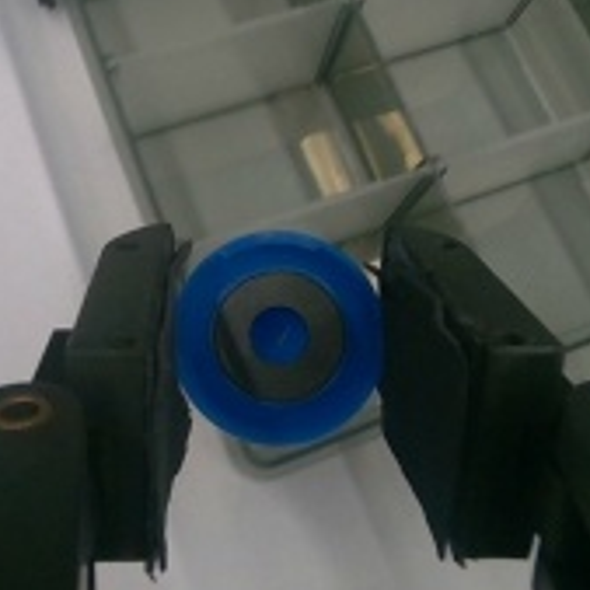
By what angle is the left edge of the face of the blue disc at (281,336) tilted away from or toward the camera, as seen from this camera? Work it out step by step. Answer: Normal (right, down, forward): (0.14, 0.14, -0.98)
Result: toward by 7 degrees
